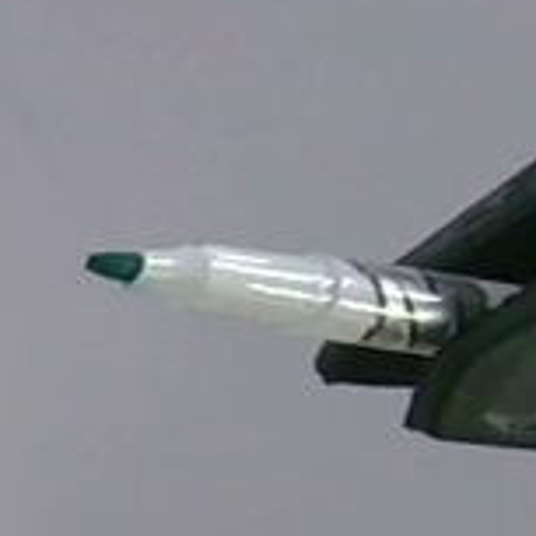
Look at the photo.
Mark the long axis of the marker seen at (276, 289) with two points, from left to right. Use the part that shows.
(86, 259) and (485, 323)
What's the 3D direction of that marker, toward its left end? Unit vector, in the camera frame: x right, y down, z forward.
x=-0.68, y=-0.17, z=-0.71
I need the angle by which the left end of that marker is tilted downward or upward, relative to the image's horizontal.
Up by 9°
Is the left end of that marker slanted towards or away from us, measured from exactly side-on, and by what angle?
Towards by 46°
